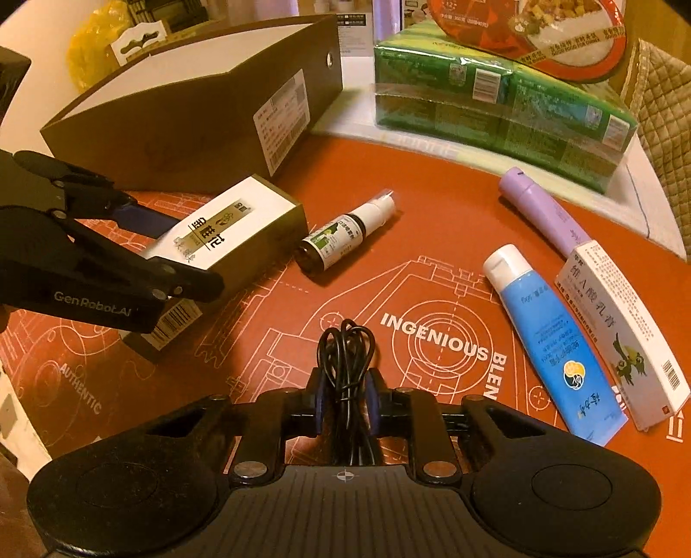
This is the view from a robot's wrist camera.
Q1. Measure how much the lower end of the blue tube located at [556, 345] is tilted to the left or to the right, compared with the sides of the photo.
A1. to the right by 30 deg

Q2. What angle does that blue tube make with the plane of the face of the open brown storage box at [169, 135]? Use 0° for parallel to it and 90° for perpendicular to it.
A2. 45 deg

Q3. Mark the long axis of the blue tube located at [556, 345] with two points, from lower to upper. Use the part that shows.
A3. [605, 444] and [495, 251]

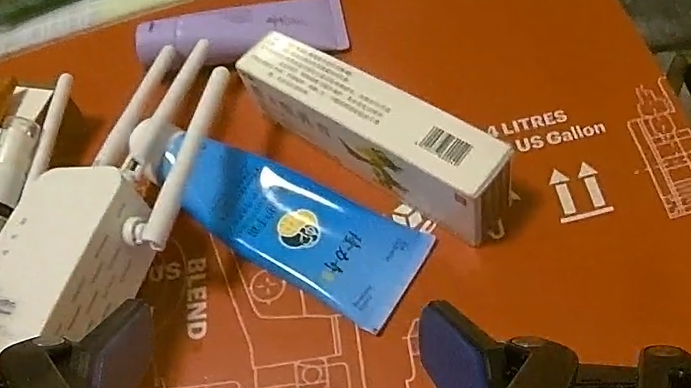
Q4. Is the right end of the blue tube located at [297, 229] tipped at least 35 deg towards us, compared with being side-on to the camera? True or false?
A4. false

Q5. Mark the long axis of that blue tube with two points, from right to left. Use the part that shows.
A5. [407, 291] and [189, 166]

